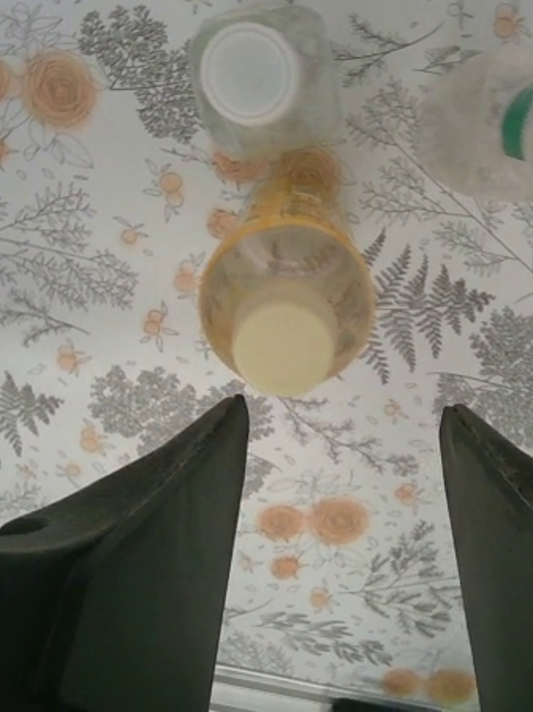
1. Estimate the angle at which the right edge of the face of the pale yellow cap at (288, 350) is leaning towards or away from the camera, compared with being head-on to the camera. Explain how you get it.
Normal (right, down, forward): (-0.18, 0.50, -0.85)
Result: 10° towards
